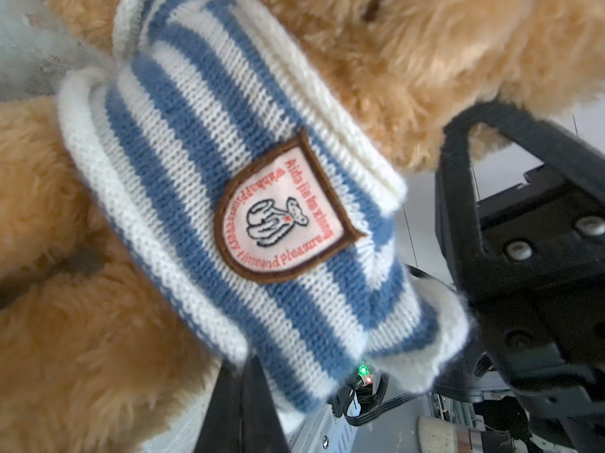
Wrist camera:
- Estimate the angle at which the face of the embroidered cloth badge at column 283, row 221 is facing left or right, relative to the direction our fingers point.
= 6° left
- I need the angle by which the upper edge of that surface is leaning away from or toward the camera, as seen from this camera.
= 9° toward
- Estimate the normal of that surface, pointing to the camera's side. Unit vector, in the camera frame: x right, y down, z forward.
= x=0.11, y=0.17, z=-0.98
